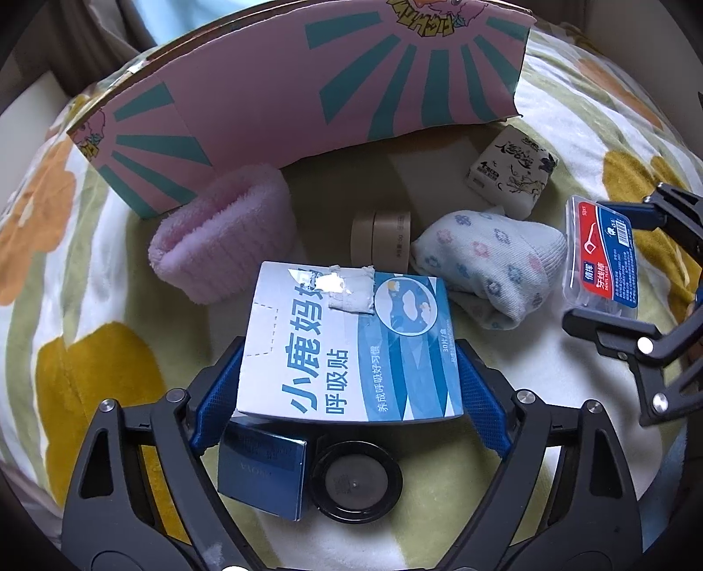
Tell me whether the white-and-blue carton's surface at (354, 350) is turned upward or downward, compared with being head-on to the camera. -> upward
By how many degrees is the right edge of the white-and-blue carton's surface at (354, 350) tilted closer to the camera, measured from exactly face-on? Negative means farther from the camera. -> -9
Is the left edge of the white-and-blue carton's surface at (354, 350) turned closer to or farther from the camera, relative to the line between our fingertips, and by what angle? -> closer to the camera by 7 degrees
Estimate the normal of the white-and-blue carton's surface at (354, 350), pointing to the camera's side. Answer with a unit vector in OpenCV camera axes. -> [0.14, -0.52, -0.85]
